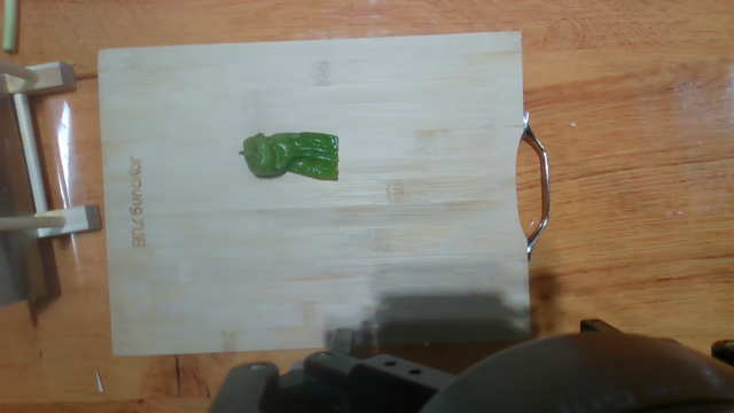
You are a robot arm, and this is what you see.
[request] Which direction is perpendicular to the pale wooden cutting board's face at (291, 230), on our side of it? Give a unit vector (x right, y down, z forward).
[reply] x=-0.01, y=0.03, z=-1.00
